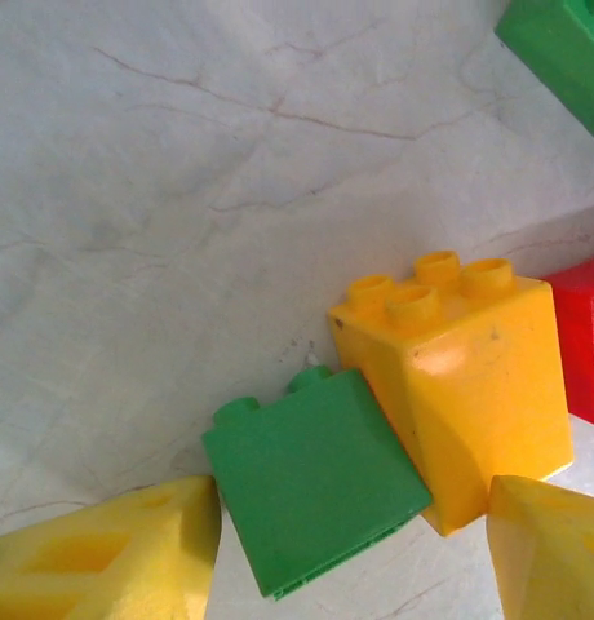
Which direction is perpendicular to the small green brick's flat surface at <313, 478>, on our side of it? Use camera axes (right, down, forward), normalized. (-0.06, -0.46, -0.89)
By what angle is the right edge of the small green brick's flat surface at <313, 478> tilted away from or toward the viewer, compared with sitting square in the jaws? 2 deg away
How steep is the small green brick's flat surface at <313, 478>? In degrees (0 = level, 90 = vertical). 43 deg
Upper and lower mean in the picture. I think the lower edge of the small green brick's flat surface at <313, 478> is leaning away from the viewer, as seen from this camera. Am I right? no
